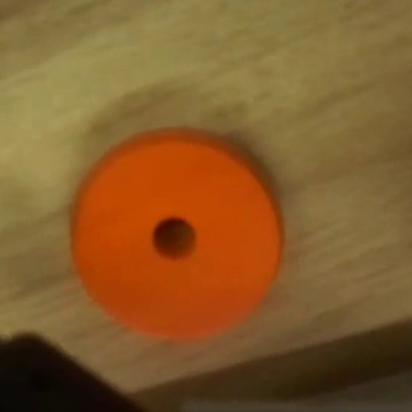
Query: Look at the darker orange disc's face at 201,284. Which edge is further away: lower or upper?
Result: lower
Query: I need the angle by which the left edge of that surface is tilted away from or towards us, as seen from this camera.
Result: towards by 3 deg
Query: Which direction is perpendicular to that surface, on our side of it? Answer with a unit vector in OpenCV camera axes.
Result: (0.05, 0.26, -0.96)
